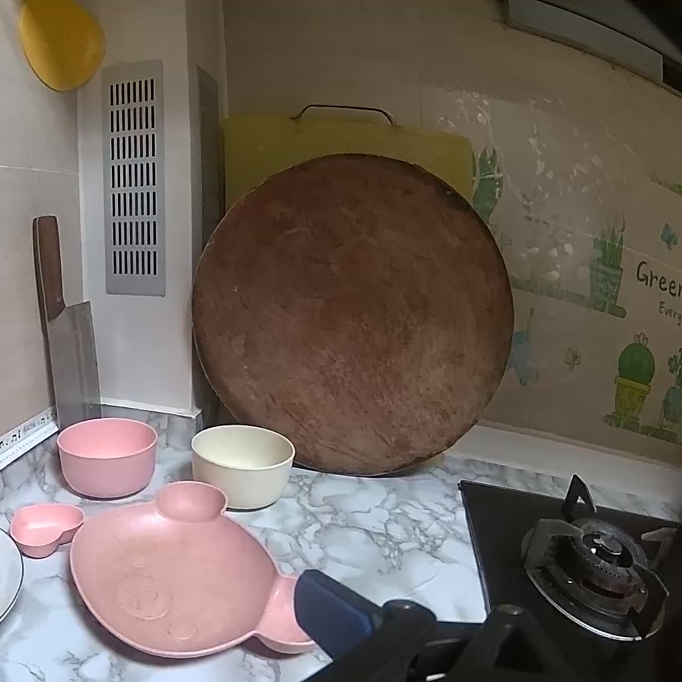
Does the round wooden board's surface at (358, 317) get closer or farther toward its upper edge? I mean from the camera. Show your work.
Normal (right, down, forward): [0.06, 0.25, -0.97]
Result: closer
